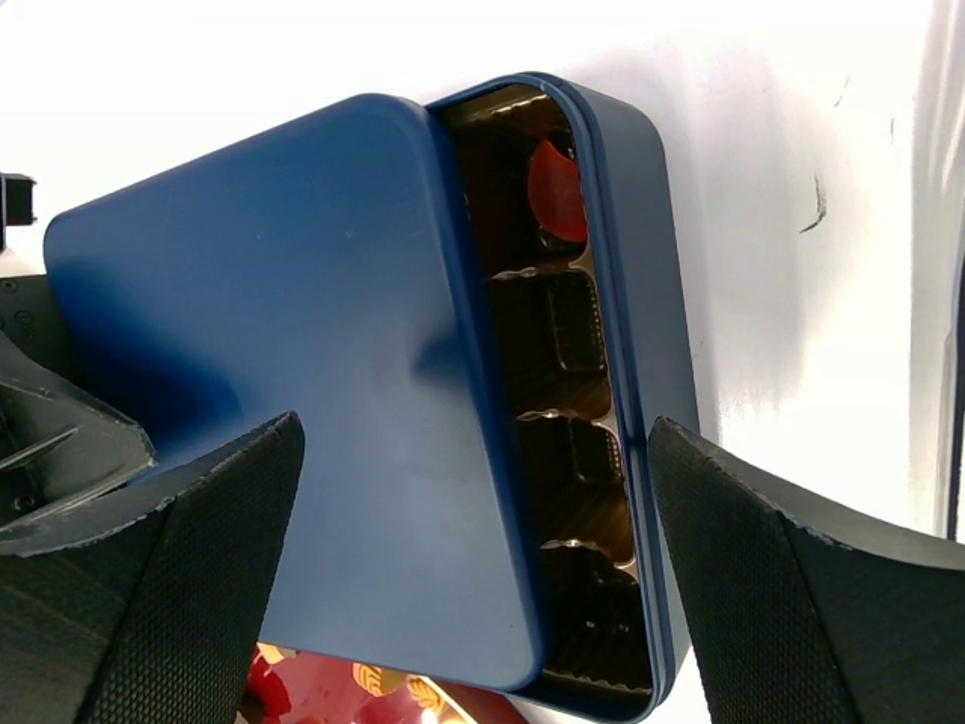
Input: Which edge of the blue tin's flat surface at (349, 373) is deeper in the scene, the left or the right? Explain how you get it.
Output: Normal (right, down, forward): (-0.45, 0.26, -0.86)
Result: the left edge
